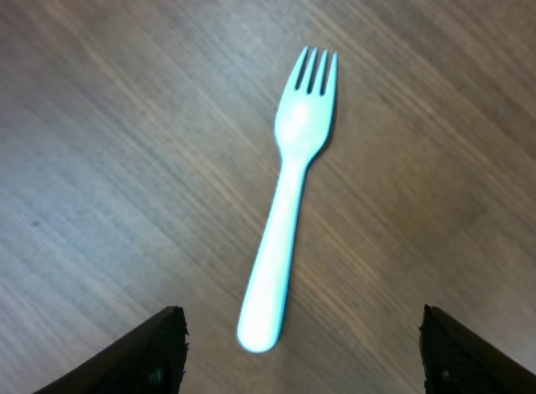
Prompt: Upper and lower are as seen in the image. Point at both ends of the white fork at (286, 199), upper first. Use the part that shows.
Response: (318, 49) and (254, 352)

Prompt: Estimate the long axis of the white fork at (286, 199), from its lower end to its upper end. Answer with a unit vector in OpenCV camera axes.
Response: [0.20, -0.97, -0.15]

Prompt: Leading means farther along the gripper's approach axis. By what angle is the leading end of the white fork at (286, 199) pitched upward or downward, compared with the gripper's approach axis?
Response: 72° upward

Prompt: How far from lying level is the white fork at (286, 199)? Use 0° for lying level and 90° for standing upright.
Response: 0°

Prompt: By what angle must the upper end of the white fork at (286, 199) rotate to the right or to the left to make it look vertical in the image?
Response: turn it 12° to the left

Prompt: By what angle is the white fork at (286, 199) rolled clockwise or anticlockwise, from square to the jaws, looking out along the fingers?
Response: 12° clockwise

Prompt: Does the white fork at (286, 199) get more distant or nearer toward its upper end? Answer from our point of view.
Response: nearer

